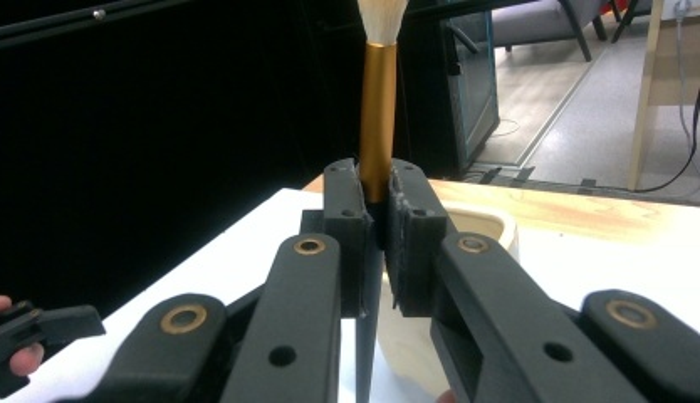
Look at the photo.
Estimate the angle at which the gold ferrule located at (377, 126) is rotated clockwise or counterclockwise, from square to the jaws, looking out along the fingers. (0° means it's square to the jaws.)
1° clockwise
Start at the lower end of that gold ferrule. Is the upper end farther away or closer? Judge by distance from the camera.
closer
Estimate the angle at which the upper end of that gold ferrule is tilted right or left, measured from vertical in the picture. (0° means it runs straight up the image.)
3° right
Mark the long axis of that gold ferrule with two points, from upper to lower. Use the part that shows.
(381, 44) and (373, 202)
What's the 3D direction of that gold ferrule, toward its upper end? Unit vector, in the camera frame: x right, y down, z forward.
[0.03, -0.93, -0.36]
